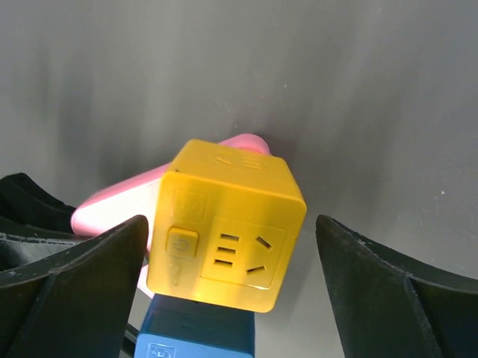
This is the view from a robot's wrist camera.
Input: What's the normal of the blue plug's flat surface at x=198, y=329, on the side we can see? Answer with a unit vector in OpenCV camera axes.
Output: [0.17, -0.88, -0.44]
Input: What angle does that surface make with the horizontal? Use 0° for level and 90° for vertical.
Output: 83°
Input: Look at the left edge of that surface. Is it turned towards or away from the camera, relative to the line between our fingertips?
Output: towards
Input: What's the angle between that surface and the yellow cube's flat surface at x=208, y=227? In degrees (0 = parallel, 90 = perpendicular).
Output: 83°
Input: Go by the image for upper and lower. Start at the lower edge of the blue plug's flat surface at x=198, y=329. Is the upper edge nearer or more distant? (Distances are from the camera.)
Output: more distant
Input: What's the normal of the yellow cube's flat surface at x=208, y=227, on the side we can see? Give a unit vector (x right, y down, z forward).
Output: [-0.03, 0.33, -0.94]
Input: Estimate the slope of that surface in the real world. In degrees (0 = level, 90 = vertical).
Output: 25°
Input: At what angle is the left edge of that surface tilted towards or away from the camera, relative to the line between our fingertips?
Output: away by 2°
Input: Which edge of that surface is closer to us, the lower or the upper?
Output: upper
